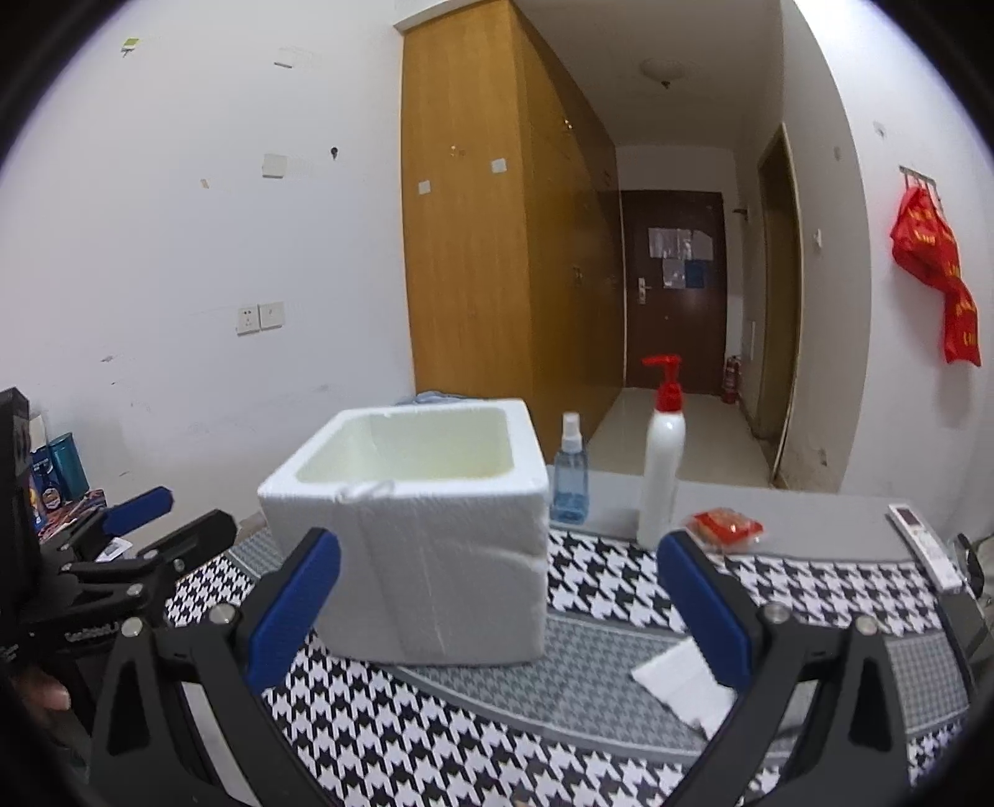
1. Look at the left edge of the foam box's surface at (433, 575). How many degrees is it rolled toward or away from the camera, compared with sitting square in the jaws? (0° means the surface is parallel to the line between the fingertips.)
toward the camera by 2°
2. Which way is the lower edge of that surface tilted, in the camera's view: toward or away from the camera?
away from the camera
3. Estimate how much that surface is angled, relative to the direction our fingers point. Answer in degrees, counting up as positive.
-4
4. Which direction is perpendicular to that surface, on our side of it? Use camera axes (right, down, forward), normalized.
[0.03, 0.28, -0.96]
